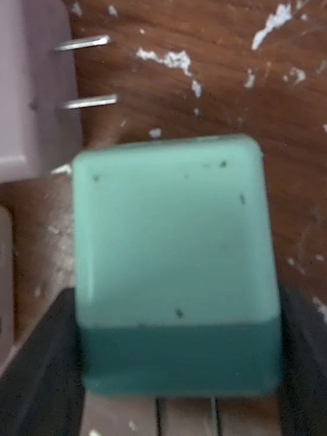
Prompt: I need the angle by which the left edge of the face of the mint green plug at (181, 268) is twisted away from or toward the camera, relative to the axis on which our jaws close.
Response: 6° away

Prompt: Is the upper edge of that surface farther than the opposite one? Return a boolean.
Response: false

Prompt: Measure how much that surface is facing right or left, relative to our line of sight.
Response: 4° left

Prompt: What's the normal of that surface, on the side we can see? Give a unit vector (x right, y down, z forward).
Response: [-0.12, 0.17, -0.98]

